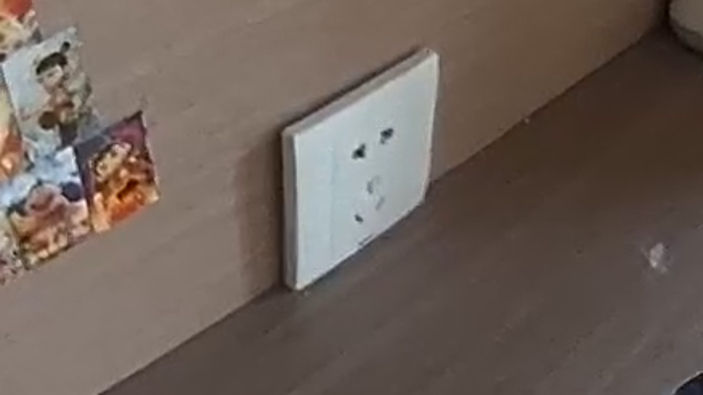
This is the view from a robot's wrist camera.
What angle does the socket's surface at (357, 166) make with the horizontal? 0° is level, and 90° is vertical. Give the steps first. Normal (right, down, forward): (0.71, 0.46, -0.53)
Up: (0.02, -0.75, -0.66)
Result: 89°
